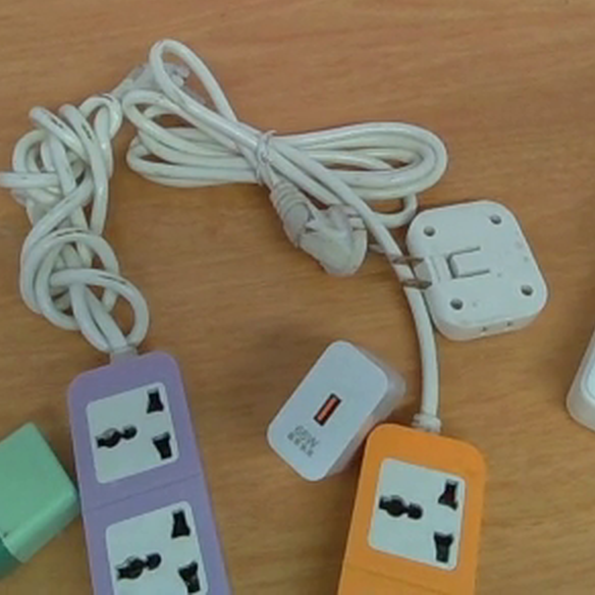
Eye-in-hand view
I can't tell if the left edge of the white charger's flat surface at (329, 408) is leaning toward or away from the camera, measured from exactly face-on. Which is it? Away from the camera.
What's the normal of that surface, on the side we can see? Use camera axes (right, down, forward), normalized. x=-0.23, y=-0.14, z=-0.96
